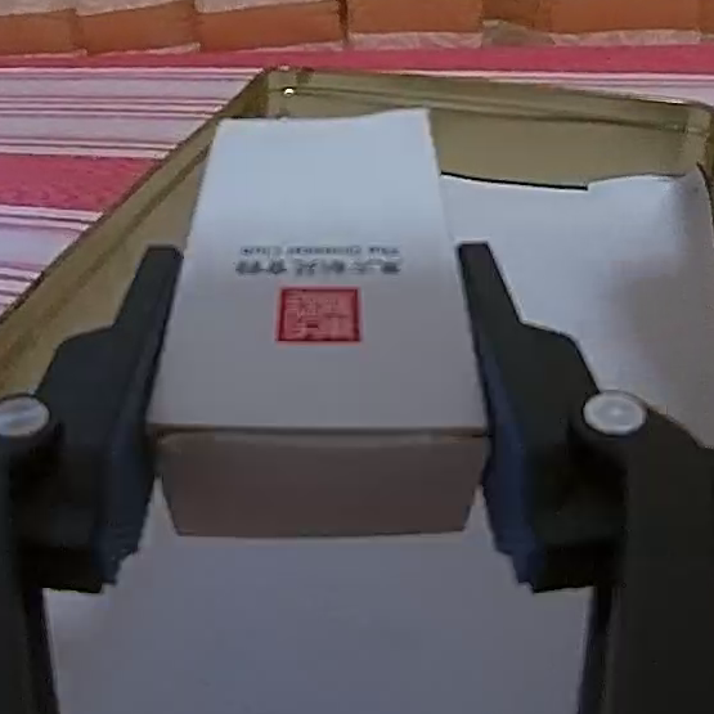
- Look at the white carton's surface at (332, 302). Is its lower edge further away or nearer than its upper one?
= Nearer
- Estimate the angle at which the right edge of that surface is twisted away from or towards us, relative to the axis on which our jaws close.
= Towards by 2 degrees
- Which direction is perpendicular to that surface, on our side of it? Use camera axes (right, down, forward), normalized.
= [0.02, -0.68, -0.74]
